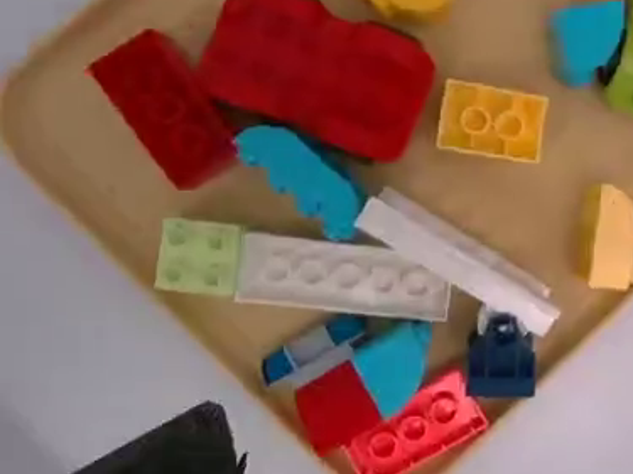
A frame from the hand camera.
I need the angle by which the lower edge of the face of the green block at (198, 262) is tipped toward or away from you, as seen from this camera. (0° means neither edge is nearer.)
away by 7°
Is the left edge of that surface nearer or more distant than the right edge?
more distant
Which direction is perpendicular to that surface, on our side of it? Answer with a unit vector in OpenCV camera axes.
x=-0.11, y=0.08, z=-0.99
